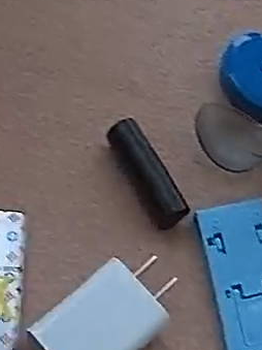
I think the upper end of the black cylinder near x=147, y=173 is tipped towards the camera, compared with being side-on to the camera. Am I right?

nope

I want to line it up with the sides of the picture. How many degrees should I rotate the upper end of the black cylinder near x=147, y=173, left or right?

turn it right by 31 degrees

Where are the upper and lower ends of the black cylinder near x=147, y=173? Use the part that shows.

x=116, y=122 and x=177, y=224

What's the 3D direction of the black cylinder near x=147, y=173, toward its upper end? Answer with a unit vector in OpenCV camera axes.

[-0.49, -0.80, 0.33]

